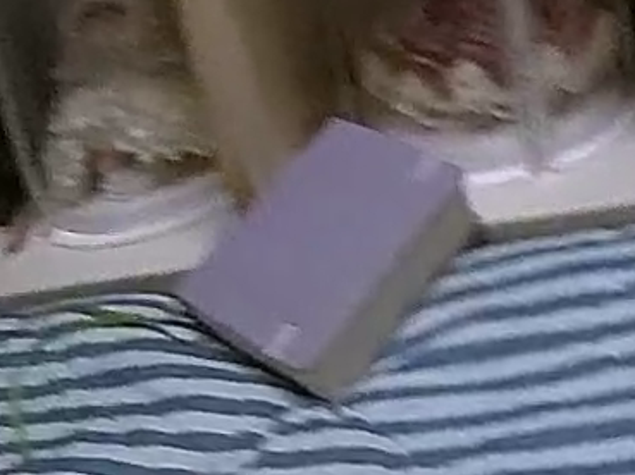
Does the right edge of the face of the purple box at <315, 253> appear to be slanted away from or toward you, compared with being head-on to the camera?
toward
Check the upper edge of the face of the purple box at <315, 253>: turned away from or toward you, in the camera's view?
away
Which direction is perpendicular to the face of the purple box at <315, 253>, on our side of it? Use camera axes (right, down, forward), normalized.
x=-0.32, y=-0.61, z=-0.73
